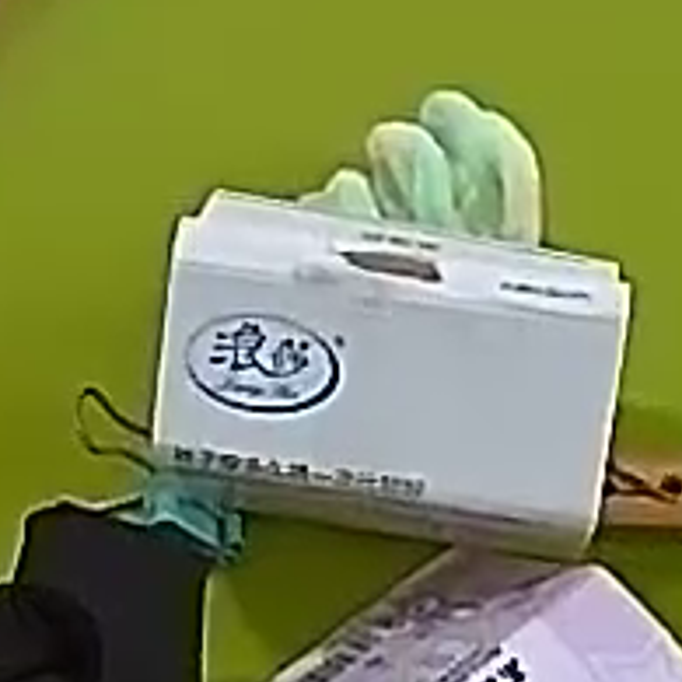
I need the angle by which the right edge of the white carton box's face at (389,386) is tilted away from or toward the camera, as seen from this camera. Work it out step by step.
Normal (right, down, forward): x=-0.09, y=0.17, z=-0.98
Result: toward the camera by 4 degrees
